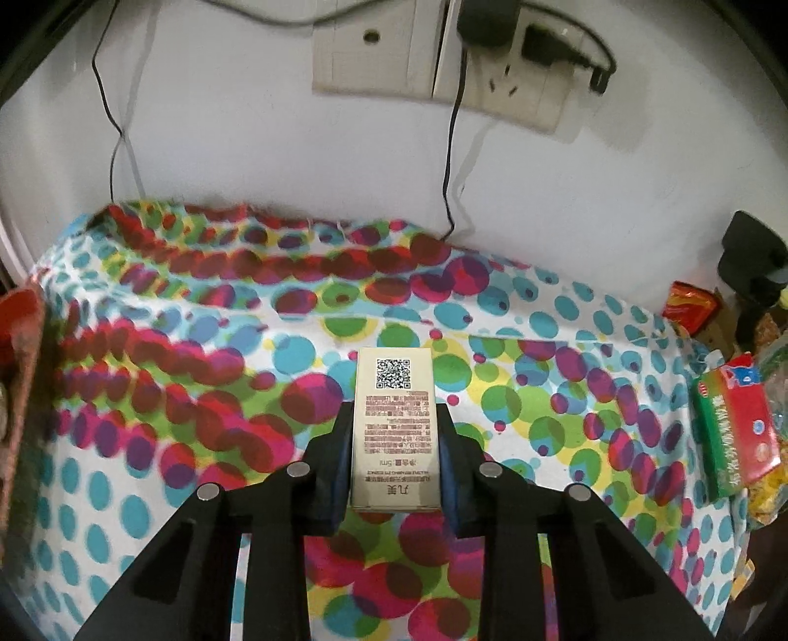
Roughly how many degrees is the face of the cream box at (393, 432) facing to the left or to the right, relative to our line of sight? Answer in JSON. {"direction": "left", "degrees": 1}
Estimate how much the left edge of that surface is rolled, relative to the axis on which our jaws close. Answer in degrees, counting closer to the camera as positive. -1
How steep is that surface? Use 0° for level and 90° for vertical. 6°
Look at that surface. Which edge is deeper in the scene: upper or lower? the upper edge
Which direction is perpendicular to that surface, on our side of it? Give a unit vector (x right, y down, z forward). [-0.01, -0.63, -0.77]
